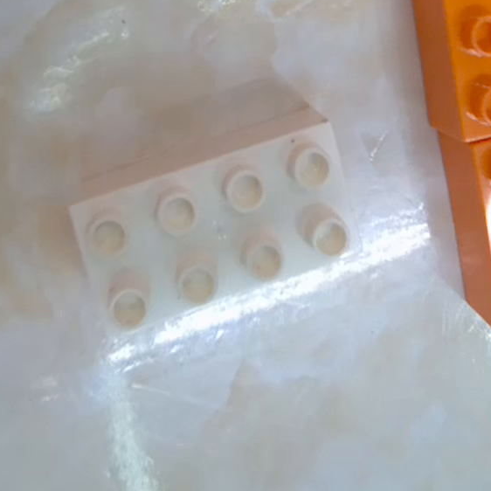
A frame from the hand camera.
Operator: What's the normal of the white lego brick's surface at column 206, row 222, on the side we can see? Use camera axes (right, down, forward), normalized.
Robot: x=0.15, y=0.28, z=-0.95
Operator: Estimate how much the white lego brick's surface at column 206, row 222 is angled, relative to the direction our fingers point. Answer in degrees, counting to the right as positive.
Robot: 9
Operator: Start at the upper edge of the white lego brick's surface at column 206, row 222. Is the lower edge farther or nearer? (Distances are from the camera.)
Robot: farther
